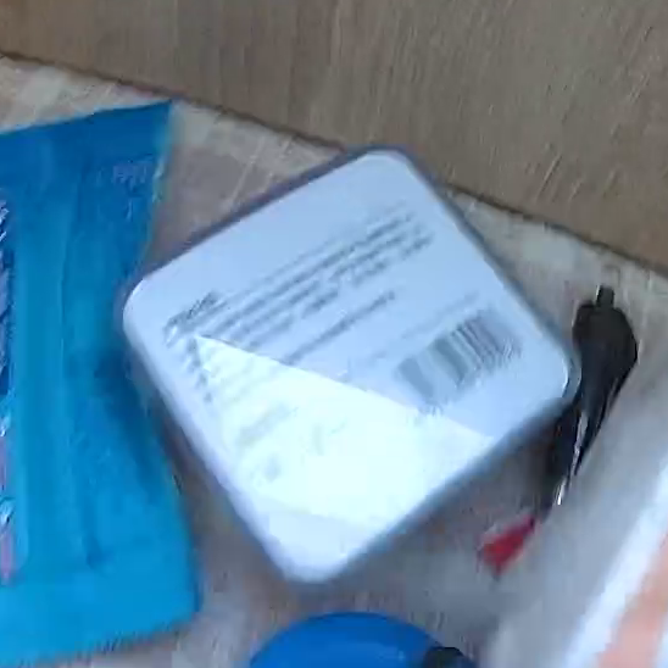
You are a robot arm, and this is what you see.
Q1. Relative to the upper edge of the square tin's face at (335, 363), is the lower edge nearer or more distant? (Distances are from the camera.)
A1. Nearer

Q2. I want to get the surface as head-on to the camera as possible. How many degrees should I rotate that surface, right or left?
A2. Turn it 5 deg left

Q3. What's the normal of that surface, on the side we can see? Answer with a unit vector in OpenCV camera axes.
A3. x=0.08, y=-0.41, z=-0.91

